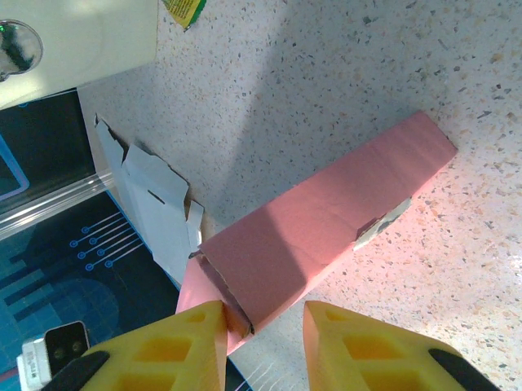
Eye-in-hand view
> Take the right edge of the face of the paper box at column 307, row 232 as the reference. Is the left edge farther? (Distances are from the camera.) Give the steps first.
Normal (right, down, forward): x=0.25, y=-0.51, z=-0.82
Result: Nope
